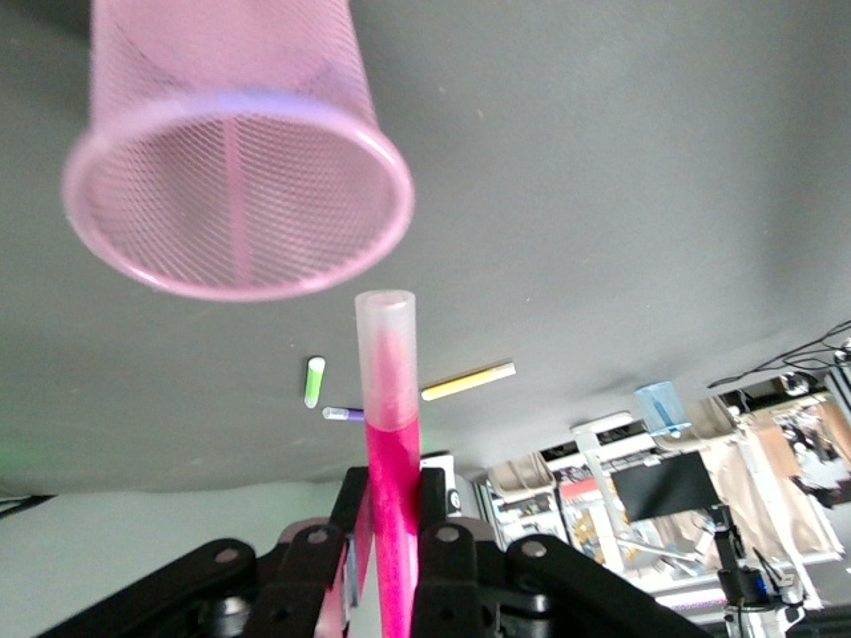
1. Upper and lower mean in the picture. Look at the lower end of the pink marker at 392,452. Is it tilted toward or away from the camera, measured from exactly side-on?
away from the camera
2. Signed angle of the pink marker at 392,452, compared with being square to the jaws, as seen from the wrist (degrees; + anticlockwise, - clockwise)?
1
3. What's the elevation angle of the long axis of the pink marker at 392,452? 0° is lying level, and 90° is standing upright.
53°
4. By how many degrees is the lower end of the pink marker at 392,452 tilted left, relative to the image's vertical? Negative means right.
-3
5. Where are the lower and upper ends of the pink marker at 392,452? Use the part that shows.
402,637 and 384,291
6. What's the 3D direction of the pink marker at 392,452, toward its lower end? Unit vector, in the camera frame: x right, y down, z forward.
x=0.03, y=0.98, z=0.22
